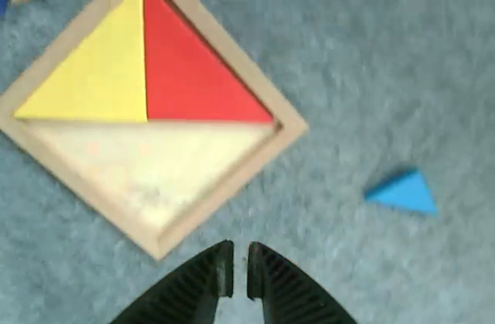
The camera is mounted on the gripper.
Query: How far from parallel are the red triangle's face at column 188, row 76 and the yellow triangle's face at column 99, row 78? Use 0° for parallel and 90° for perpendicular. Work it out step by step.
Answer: Normal (right, down, forward): (0.05, 0.21, -0.98)
Other normal: (0.04, 0.19, -0.98)
Result: 1°
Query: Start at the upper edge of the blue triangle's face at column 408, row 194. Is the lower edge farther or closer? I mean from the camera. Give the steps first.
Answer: Normal (right, down, forward): (0.02, 0.27, -0.96)
Result: Farther
